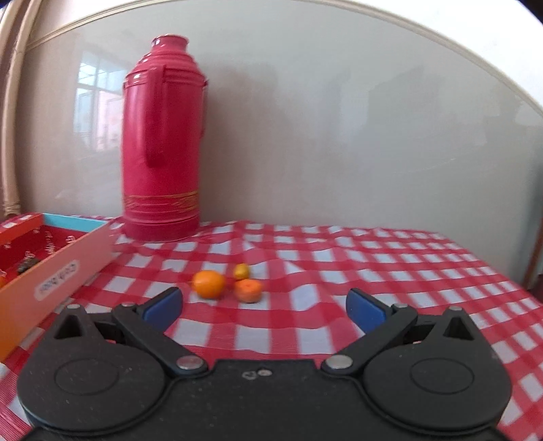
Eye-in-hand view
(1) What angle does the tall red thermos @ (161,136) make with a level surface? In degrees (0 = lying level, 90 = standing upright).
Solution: 88°
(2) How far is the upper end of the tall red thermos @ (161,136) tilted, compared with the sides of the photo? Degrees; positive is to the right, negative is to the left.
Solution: 2
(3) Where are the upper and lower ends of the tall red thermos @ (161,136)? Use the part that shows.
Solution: (170,34) and (164,241)
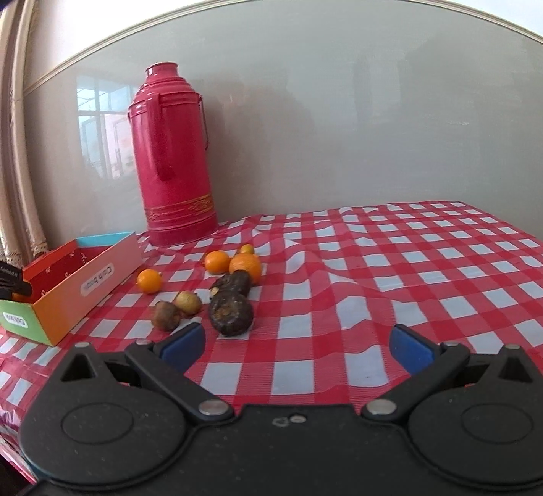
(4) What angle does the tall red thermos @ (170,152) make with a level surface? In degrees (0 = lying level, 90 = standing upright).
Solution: 89°
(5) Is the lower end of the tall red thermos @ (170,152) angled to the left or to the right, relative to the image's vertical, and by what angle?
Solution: 8° right
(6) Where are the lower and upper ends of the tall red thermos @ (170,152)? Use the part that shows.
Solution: (187,243) and (163,62)
